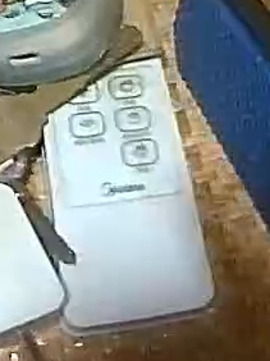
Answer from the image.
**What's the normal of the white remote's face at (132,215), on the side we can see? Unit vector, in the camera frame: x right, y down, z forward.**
(0.15, -0.47, -0.87)

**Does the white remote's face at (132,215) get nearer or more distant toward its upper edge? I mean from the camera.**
more distant

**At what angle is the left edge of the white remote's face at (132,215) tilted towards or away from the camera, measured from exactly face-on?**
10° towards the camera

